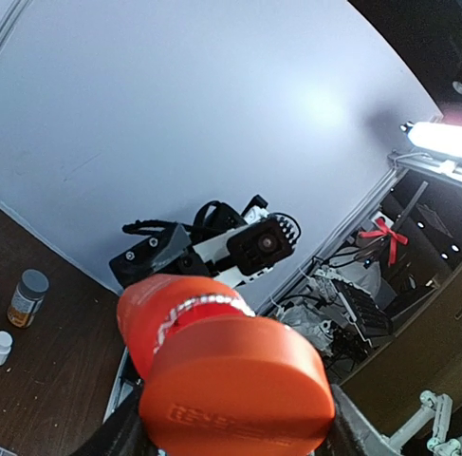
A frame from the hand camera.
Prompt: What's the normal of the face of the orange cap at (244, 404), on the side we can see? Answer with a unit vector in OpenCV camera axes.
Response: (-0.02, 0.25, -0.97)

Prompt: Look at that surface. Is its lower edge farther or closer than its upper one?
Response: Farther.

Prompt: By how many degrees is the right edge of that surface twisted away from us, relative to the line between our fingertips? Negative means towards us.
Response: 0

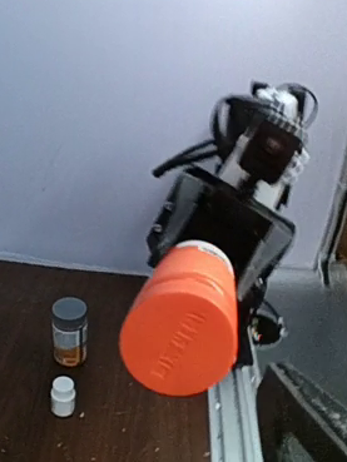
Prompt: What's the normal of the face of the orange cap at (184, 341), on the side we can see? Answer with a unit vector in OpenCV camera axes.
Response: (-0.06, 0.22, -0.97)

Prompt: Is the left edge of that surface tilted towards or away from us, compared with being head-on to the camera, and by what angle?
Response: Away by 3 deg.

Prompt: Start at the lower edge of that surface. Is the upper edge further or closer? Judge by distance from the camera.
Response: Closer.

